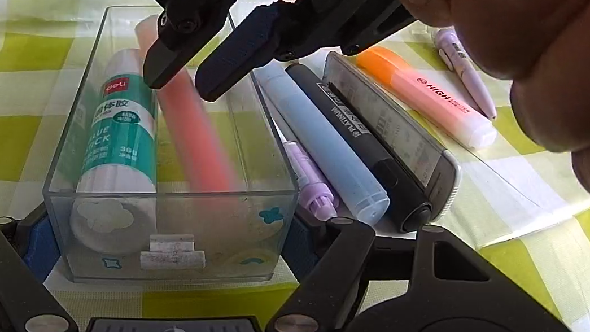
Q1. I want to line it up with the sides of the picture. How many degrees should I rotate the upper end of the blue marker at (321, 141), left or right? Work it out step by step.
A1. Ends: upper (261, 64); lower (378, 221)
Result: Turn it right by 37°

